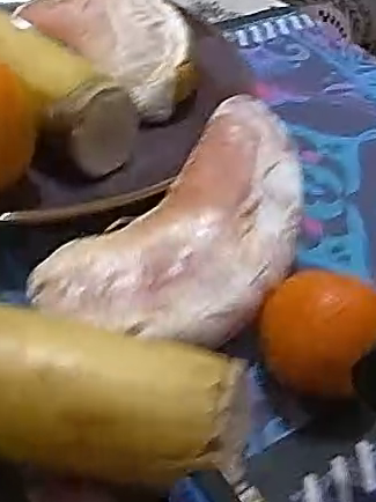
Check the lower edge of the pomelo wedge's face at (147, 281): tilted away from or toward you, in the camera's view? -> Toward me
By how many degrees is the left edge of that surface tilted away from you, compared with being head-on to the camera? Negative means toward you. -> -4
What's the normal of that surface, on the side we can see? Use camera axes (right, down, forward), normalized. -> (0.10, -0.61, -0.79)
